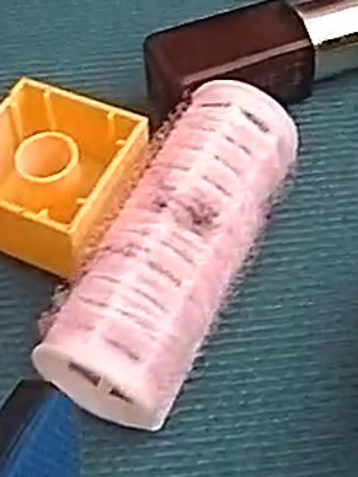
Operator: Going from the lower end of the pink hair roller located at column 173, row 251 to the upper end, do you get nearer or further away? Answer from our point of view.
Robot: Further away.
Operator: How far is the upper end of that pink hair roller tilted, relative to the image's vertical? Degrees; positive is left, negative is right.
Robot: -27
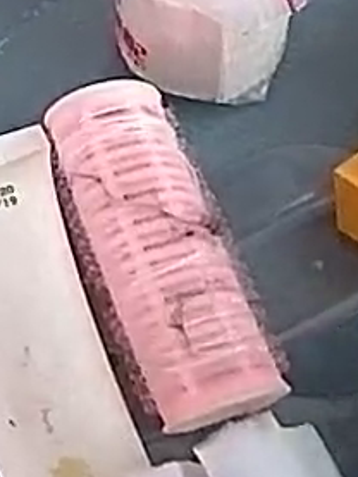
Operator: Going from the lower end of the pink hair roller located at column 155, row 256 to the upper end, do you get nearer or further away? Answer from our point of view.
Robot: Further away.
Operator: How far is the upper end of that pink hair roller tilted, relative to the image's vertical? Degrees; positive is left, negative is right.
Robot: 18
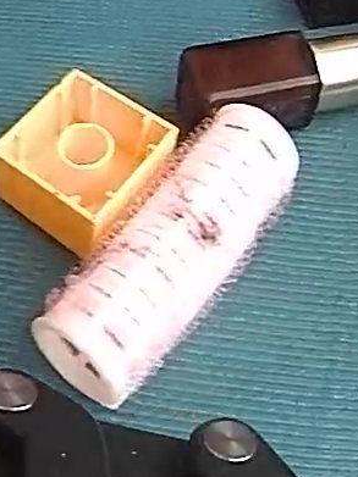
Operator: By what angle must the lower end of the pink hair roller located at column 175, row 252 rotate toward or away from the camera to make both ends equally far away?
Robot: Turn it 29 degrees away from the camera.
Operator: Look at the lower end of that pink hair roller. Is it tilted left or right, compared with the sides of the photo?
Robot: Left.
